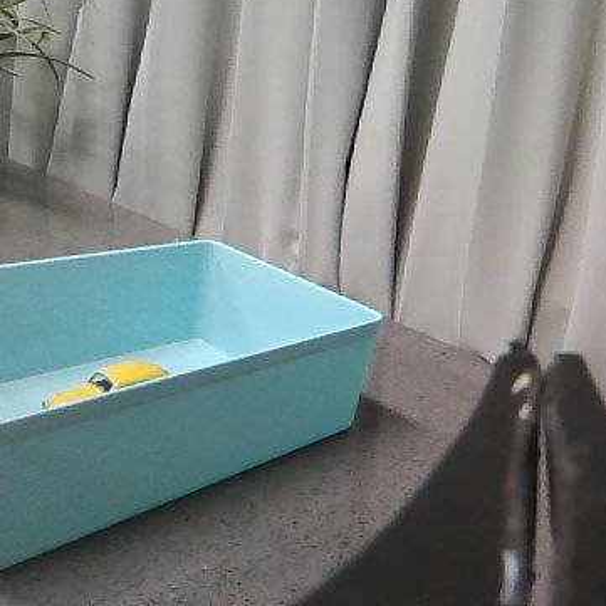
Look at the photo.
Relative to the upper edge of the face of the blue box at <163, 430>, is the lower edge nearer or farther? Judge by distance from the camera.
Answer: farther
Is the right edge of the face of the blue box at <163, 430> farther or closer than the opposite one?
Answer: farther
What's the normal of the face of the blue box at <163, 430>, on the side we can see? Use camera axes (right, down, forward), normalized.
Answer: x=0.64, y=0.40, z=-0.65
